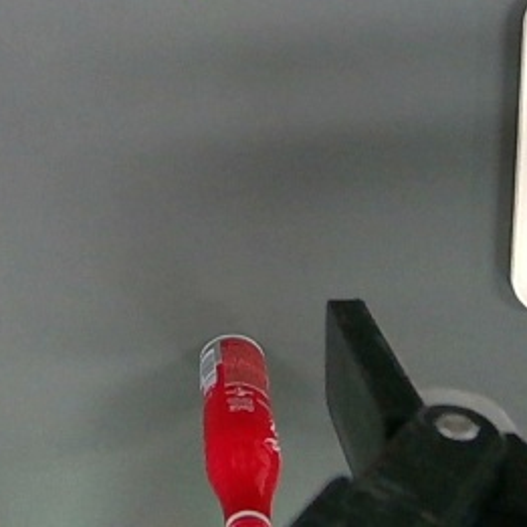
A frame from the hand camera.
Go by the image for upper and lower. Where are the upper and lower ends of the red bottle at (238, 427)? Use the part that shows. (230, 335) and (246, 526)
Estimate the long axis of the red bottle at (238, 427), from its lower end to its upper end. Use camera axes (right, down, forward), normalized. x=-0.08, y=-0.49, z=0.87
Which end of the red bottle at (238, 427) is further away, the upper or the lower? upper
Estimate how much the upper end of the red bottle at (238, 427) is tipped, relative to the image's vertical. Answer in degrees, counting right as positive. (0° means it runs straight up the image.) -5
